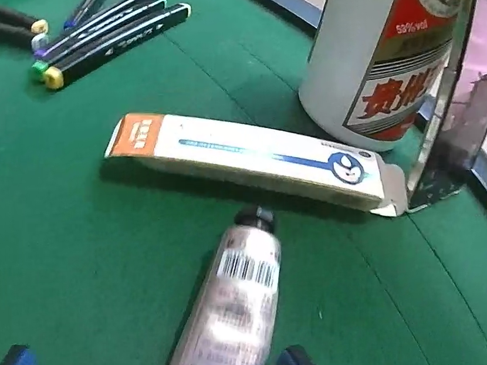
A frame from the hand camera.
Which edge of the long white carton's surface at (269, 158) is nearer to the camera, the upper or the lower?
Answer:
Lower
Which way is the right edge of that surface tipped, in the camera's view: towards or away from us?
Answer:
Away
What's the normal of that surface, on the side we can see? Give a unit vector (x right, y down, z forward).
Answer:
[0.19, -0.63, -0.76]
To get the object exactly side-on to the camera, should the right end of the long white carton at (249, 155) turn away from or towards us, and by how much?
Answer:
Turn it 8 deg towards us
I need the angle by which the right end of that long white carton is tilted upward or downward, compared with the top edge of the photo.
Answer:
10 deg down
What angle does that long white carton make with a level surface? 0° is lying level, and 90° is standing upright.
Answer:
1 deg
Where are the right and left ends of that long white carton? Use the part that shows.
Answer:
(389, 186) and (107, 135)
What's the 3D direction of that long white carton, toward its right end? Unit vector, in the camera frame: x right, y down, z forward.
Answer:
[0.98, 0.16, 0.11]
